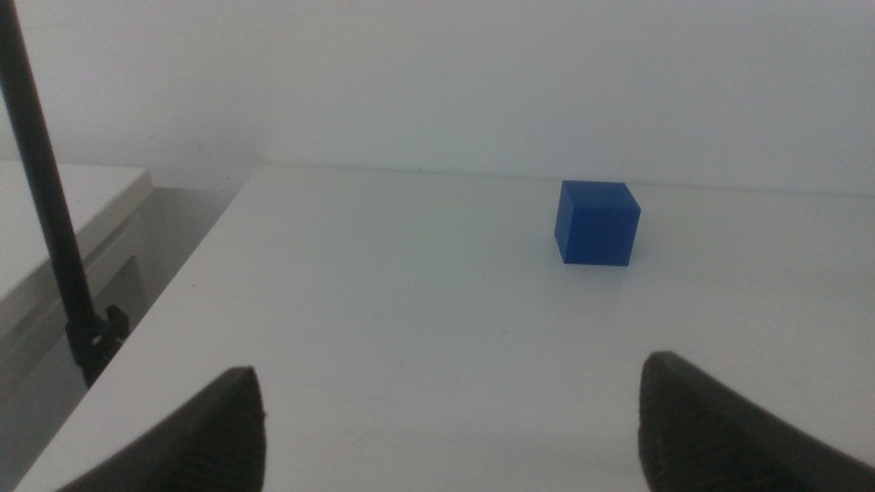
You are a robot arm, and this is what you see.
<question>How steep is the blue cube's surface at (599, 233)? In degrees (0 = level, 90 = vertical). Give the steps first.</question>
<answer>Normal (right, down, forward): [-0.06, 0.55, -0.83]
Up: [0.02, -0.87, -0.49]
Result: 86 deg</answer>
